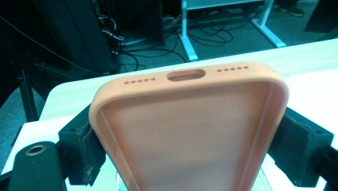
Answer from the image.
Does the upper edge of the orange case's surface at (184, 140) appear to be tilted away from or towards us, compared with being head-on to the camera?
Towards
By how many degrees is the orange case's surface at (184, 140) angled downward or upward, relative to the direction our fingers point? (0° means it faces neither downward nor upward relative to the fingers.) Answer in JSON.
{"direction": "down", "degrees": 16}
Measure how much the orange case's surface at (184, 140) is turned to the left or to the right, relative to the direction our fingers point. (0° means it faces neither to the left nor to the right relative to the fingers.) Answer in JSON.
{"direction": "right", "degrees": 3}
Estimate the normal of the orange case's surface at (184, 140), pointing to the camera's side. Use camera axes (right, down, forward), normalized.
x=0.04, y=0.55, z=-0.83
